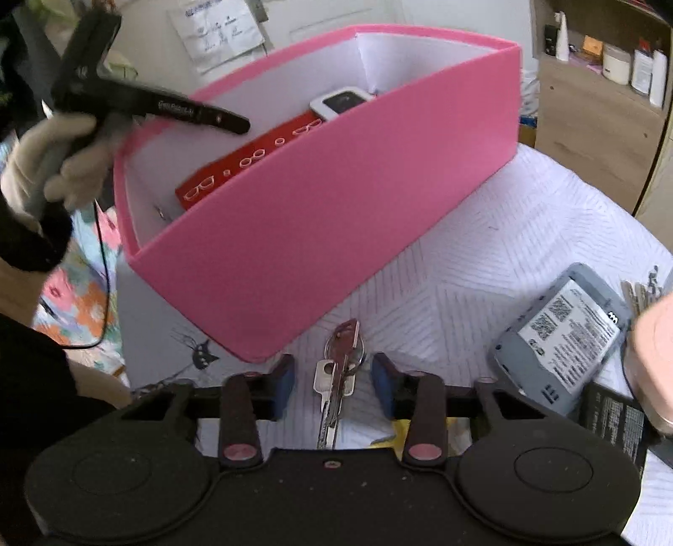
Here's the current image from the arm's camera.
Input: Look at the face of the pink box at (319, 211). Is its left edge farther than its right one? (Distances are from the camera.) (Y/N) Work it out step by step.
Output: Normal (right, down, forward): [0.59, 0.55, -0.59]
Result: N
